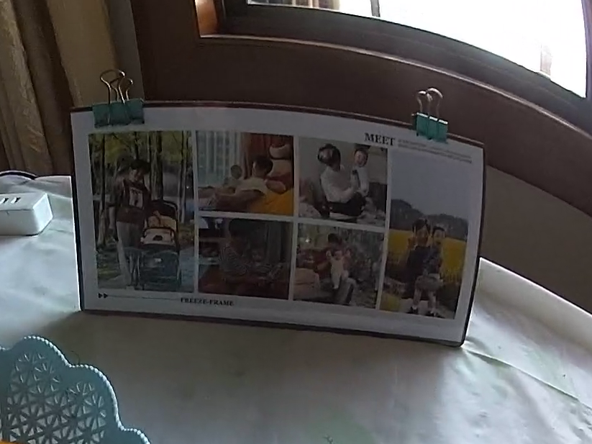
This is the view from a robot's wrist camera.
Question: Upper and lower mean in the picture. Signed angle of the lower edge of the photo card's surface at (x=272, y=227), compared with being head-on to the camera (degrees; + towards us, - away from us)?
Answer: -8

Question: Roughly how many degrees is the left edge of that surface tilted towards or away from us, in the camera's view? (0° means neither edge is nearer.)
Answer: Towards by 6 degrees

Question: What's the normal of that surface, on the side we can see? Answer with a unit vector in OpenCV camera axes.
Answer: (0.16, 0.13, -0.98)

